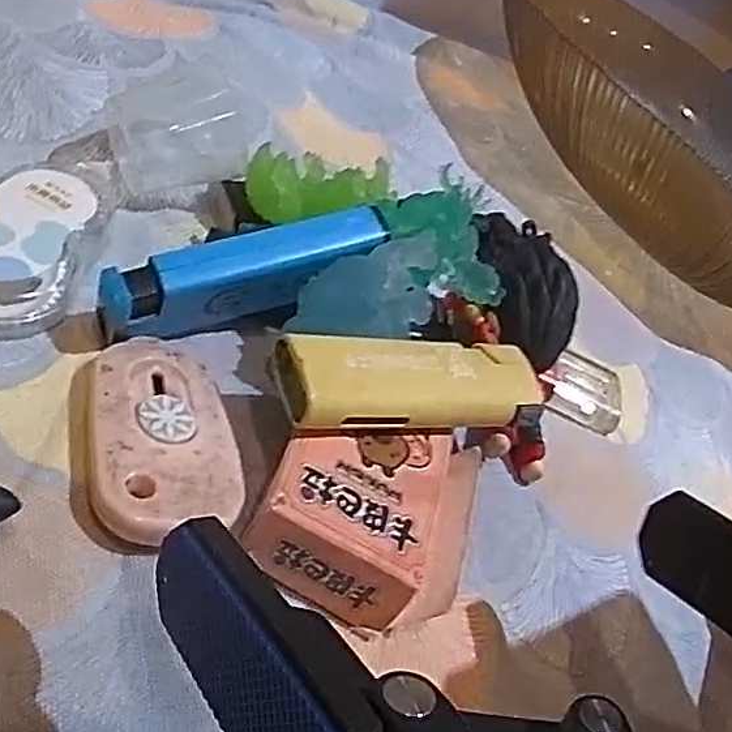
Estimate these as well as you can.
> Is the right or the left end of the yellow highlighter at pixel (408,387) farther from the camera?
Right.
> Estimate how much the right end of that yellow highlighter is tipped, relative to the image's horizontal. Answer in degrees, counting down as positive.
1
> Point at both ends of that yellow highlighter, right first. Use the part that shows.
(543,389) and (270,382)
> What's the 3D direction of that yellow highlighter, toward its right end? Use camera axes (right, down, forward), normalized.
[0.81, 0.04, 0.58]
